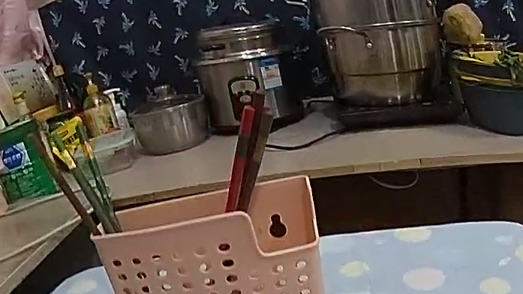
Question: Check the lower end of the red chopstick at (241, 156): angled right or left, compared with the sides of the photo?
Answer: Left

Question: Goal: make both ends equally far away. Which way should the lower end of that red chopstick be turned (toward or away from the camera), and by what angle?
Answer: Turn it 17° toward the camera

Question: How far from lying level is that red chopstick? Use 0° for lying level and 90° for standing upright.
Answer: 67°

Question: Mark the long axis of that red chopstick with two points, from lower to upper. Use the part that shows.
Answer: (230, 212) and (251, 100)

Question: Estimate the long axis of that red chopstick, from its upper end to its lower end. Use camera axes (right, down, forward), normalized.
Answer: [-0.20, 0.94, 0.27]

